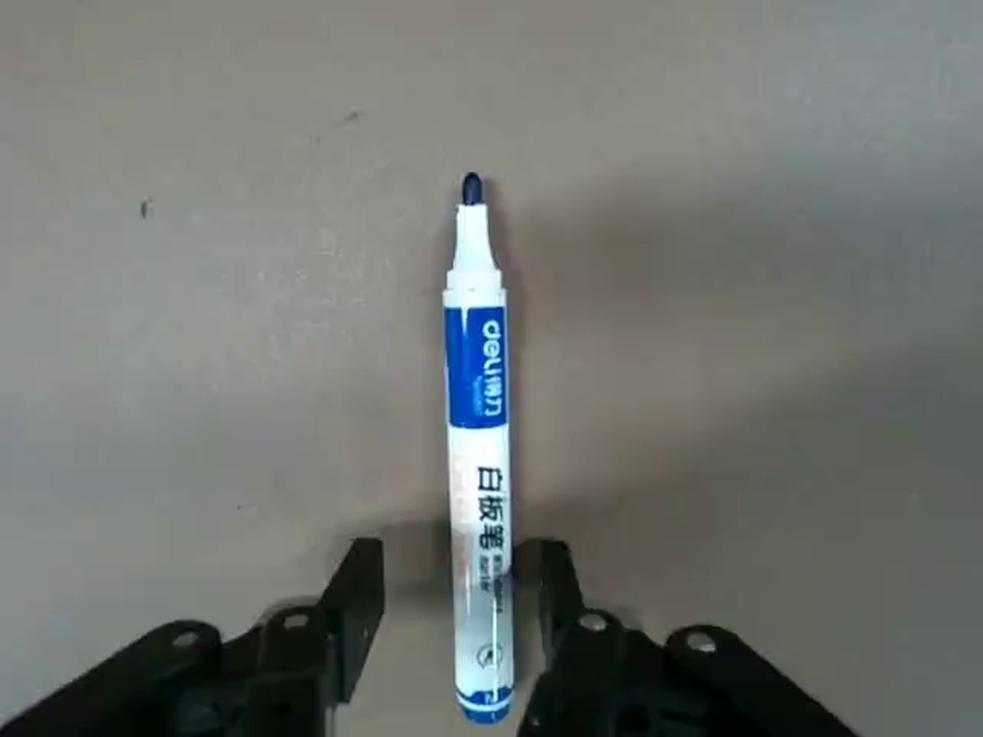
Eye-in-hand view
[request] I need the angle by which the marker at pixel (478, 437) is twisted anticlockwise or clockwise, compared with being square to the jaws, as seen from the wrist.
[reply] 1° anticlockwise
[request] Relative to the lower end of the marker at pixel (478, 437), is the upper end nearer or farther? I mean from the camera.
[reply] nearer
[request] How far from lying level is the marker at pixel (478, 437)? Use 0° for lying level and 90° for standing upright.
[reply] 0°
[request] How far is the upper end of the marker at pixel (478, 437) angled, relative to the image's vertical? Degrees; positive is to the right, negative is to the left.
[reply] -2
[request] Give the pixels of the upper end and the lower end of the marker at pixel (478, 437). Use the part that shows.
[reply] (471, 174) and (485, 722)
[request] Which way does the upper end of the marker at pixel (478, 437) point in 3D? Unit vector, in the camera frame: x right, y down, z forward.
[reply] x=-0.02, y=-0.99, z=-0.15
